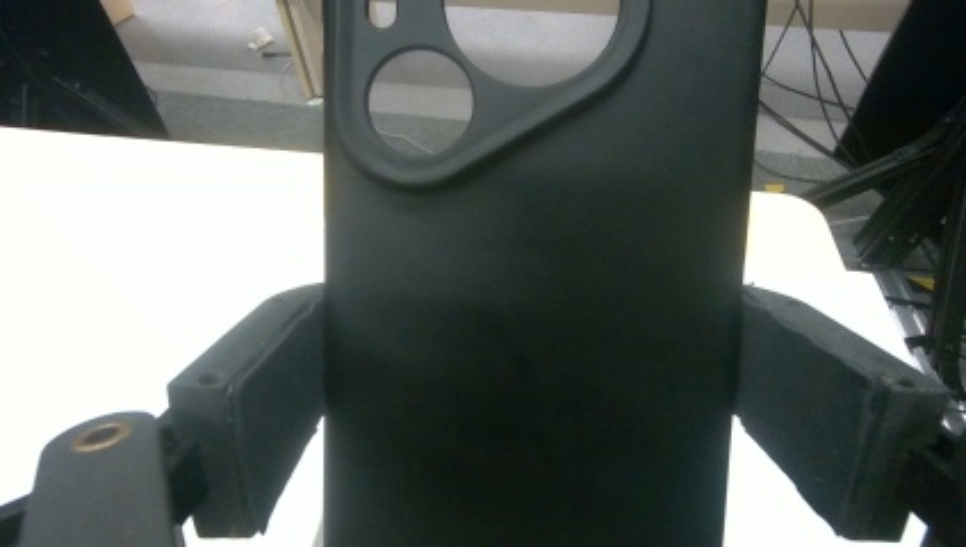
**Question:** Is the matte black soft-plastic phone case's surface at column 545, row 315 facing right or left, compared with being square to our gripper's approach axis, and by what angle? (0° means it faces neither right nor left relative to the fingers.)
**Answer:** Left by 1°.

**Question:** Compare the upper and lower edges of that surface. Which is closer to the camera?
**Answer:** Upper.

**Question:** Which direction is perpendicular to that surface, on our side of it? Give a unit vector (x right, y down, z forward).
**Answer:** (-0.01, 0.13, -0.99)

